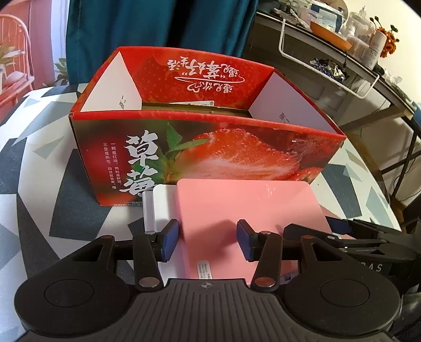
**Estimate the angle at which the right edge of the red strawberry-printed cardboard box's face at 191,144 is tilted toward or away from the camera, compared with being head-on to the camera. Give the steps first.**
Normal (right, down, forward): x=0.21, y=0.74, z=-0.64
Result: 11 deg away from the camera

